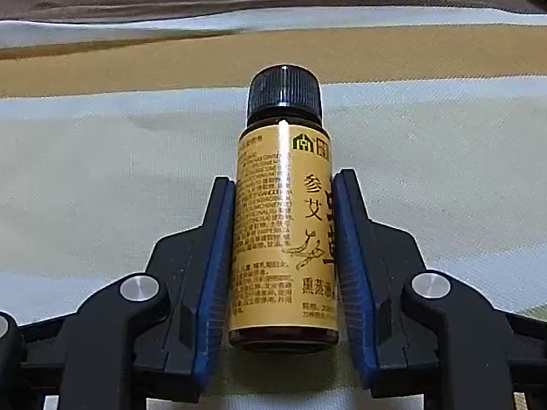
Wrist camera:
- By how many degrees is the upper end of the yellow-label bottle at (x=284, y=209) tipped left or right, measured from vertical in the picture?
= 1° right
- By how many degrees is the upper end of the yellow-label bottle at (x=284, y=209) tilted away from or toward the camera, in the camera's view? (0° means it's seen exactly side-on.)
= 25° away from the camera
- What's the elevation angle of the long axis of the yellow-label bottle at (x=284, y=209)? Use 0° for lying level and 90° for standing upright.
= 0°
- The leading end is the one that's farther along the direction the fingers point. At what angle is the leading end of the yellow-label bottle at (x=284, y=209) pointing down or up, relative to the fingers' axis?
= 35° up
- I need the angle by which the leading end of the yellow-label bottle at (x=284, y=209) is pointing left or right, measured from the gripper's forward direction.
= 1° right
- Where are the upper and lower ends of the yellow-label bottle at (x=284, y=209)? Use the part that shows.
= (x=286, y=65) and (x=282, y=351)
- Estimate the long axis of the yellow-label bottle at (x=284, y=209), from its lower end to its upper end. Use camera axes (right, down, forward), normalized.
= x=0.02, y=-0.92, z=0.40
